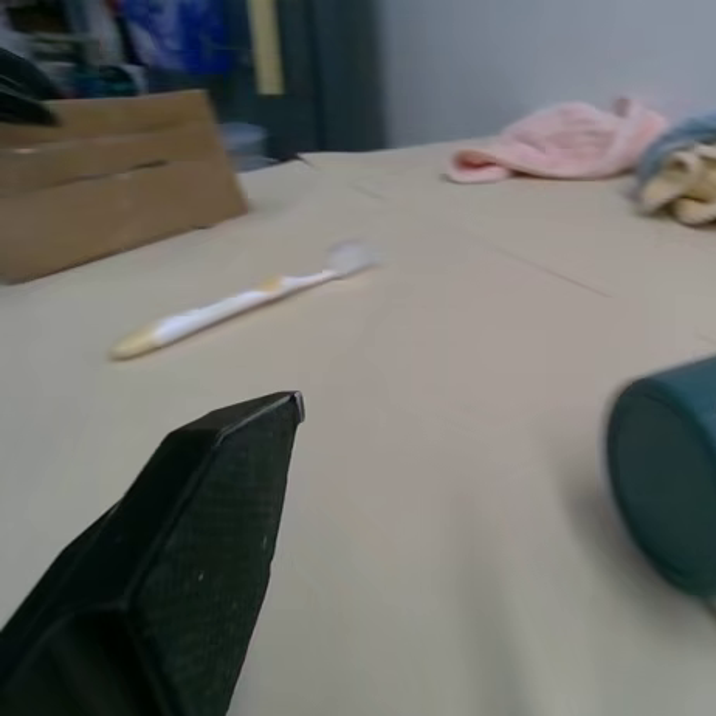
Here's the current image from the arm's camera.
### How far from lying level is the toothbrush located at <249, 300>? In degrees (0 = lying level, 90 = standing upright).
2°

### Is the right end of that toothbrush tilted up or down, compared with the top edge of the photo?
up

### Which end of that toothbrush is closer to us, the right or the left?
the left end

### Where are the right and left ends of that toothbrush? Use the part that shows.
<373, 253> and <109, 353>

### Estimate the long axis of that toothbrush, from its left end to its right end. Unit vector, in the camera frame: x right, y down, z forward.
[0.69, -0.38, 0.61]

